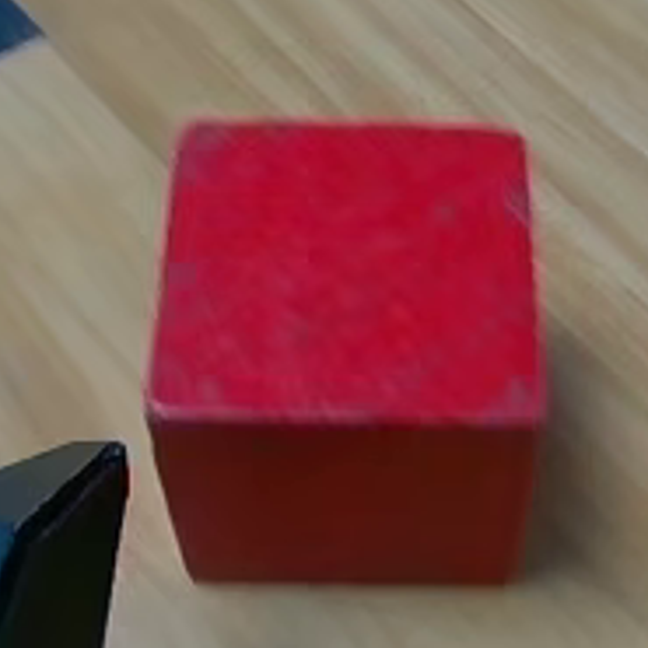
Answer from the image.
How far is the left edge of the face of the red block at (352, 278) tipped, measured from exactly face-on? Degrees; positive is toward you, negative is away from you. -1
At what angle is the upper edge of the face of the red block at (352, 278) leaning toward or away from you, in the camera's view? Away by 38°.
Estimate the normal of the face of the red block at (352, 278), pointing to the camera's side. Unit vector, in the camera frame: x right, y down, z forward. x=-0.04, y=-0.59, z=-0.81
